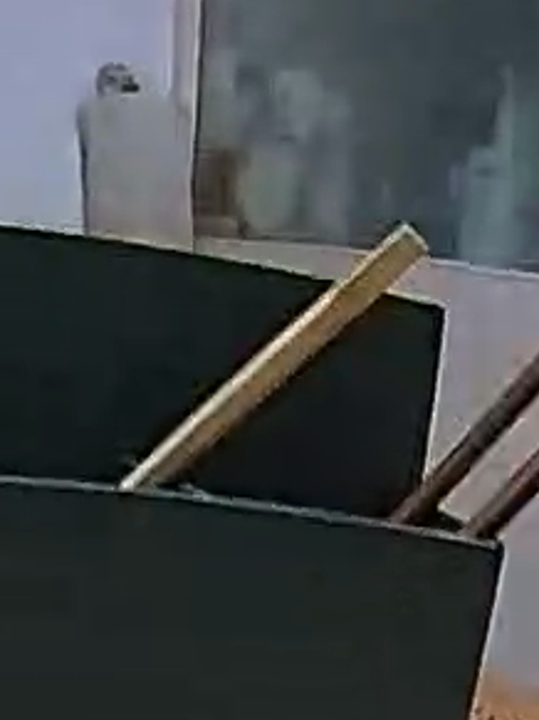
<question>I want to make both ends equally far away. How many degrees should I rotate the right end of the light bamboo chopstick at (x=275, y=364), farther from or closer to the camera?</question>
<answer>Turn it closer to the camera by 4 deg</answer>
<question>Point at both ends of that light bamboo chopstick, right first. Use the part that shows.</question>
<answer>(x=420, y=235) and (x=131, y=497)</answer>
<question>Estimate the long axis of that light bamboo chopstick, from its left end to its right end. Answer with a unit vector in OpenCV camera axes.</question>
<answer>[0.72, -0.69, 0.08]</answer>
